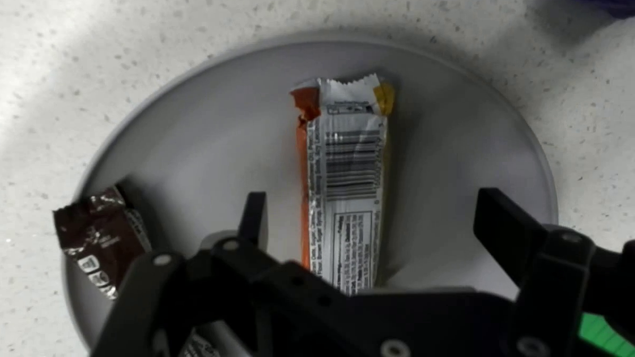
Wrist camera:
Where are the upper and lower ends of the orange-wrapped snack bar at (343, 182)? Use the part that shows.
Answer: (348, 74) and (337, 294)
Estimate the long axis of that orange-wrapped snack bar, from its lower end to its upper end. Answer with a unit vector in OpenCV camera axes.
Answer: [0.02, -0.92, -0.39]
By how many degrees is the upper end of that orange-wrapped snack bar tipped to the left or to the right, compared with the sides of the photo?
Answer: Right by 3°.
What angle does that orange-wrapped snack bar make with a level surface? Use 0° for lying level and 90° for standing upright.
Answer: 2°.
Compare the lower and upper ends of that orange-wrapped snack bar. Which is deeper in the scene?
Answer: Lower.
